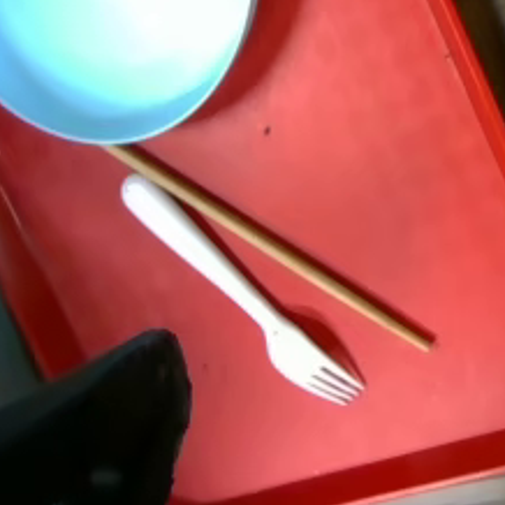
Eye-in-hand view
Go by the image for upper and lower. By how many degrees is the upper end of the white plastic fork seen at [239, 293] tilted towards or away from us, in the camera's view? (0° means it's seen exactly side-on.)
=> away from us by 7°
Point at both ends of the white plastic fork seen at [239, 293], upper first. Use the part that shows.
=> [128, 178] and [348, 405]
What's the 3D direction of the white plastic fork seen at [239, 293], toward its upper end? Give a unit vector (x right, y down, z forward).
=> [-0.67, -0.73, 0.14]
